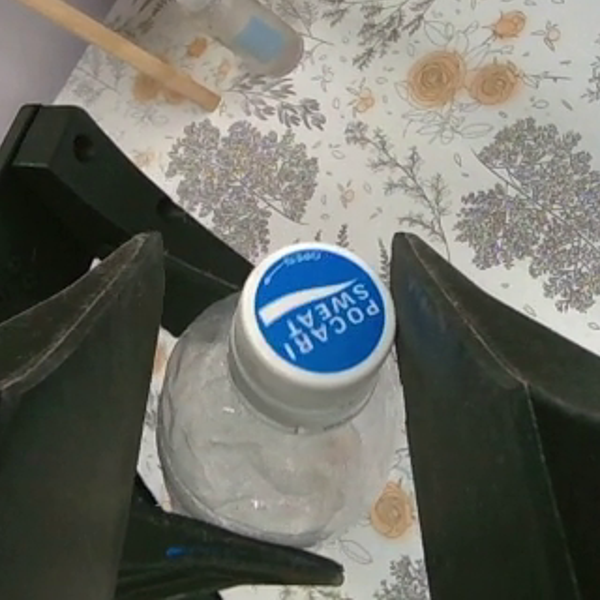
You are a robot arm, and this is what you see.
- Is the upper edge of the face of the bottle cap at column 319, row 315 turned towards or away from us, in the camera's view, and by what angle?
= away by 22°
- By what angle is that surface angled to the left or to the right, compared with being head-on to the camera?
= right by 9°
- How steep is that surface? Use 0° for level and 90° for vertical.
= 43°
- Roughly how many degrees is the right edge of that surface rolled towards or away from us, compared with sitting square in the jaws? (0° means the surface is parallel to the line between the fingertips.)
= away by 6°
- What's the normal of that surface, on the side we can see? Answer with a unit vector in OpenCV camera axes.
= [0.12, -0.39, -0.91]
